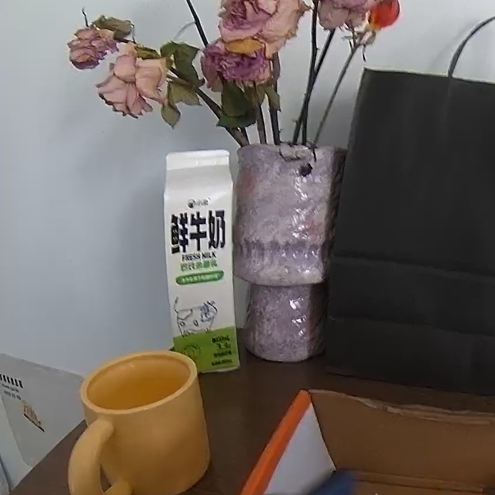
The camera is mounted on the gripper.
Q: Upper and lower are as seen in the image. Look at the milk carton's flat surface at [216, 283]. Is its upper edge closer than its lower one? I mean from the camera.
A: yes
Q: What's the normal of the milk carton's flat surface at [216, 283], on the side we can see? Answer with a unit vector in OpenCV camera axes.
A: x=0.19, y=0.16, z=-0.97
